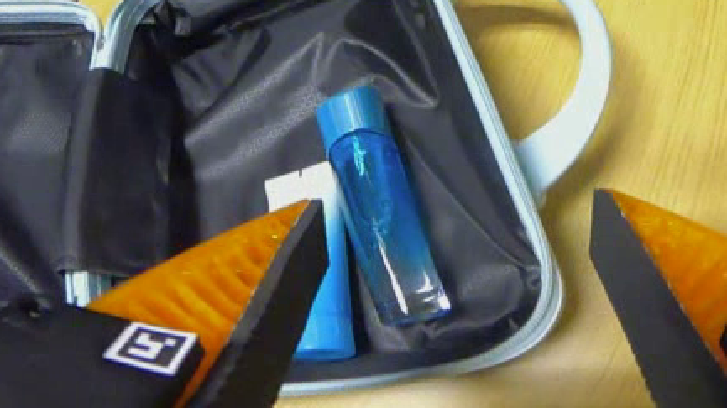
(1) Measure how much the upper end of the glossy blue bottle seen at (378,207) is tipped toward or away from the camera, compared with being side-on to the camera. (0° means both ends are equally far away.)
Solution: 18 degrees away from the camera.
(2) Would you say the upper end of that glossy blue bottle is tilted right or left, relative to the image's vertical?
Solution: Left.
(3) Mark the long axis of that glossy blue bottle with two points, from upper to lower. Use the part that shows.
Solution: (346,88) and (416,322)
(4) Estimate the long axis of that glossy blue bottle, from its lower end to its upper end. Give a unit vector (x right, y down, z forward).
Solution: x=-0.21, y=-0.93, z=0.31
